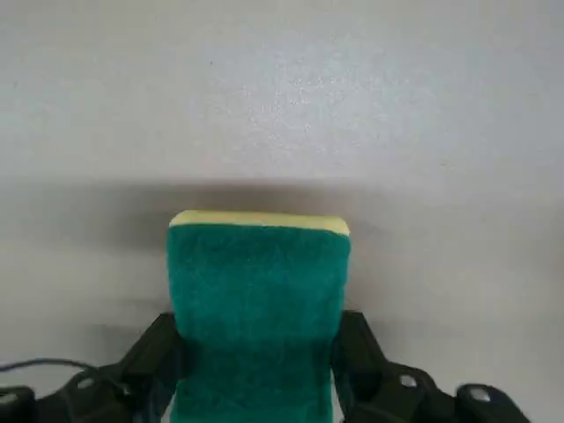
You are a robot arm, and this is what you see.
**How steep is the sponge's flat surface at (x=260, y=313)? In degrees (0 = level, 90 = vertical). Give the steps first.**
Normal (right, down, forward): x=0.03, y=0.18, z=-0.98
Up: x=0.02, y=0.14, z=-0.99
Result: 2°

